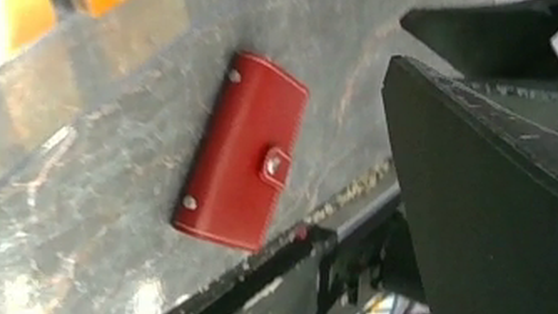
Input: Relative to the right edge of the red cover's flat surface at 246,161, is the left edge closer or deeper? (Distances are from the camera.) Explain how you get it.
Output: Normal (right, down, forward): x=0.81, y=0.26, z=-0.52
Result: closer
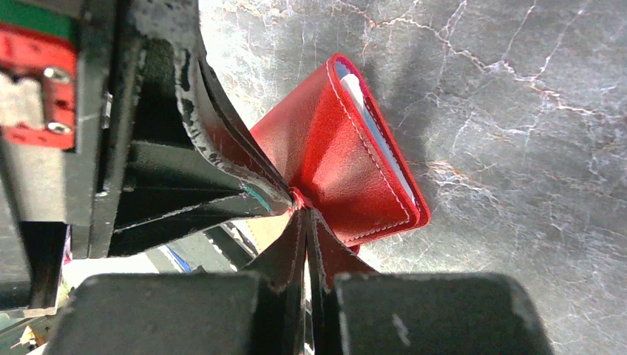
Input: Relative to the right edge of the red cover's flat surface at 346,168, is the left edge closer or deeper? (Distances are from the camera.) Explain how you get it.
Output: Normal (right, down, forward): x=-0.58, y=0.32, z=-0.75
Result: deeper
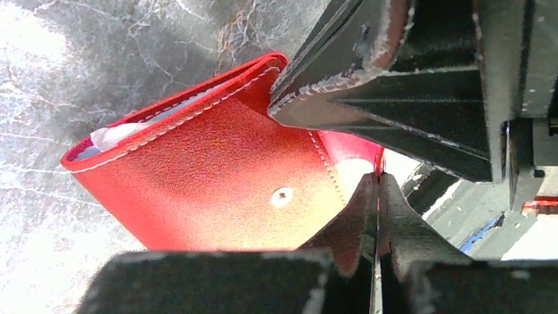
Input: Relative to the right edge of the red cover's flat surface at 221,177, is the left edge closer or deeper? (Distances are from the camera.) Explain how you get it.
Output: Normal (right, down, forward): x=0.30, y=0.45, z=-0.84
Result: closer
